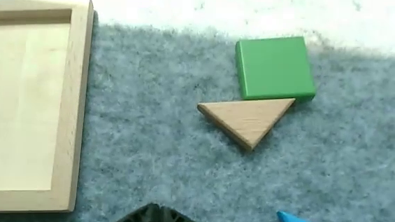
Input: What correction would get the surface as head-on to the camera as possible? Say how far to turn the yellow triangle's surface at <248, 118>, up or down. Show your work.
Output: Normal (right, down, forward): [0.04, -0.42, -0.91]
Result: turn it 24° down
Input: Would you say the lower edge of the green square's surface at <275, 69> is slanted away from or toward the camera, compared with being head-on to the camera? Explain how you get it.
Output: Normal (right, down, forward): [0.02, -0.42, -0.91]
Result: toward
